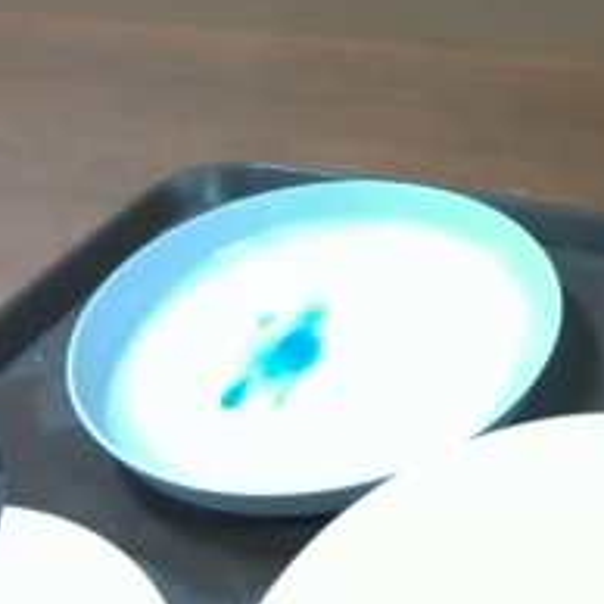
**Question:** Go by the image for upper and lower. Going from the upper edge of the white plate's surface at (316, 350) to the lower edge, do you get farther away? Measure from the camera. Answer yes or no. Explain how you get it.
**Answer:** Normal (right, down, forward): [-0.15, -0.77, -0.62]
Result: No.

